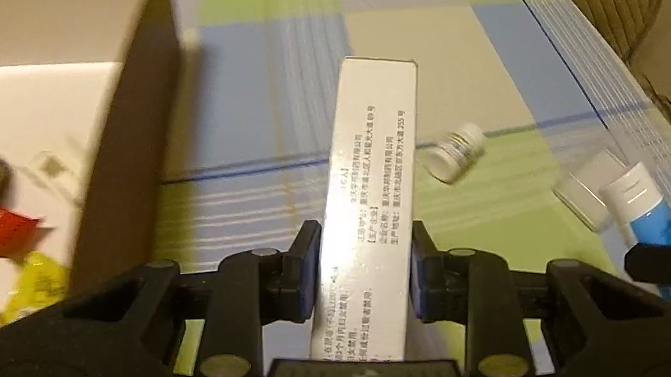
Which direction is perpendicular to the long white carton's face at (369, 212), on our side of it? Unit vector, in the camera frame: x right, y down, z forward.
[-0.03, -0.30, -0.95]
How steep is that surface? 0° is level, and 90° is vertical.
16°
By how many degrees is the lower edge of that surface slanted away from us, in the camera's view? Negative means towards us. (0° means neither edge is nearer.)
-15
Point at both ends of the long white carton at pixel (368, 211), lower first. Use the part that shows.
(359, 362) and (376, 59)
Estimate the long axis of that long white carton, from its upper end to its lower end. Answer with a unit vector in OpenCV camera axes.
[-0.08, 0.95, -0.30]
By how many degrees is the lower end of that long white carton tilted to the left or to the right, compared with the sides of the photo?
3° to the left
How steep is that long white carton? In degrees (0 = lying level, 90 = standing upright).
15°
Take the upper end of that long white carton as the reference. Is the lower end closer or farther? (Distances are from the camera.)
closer
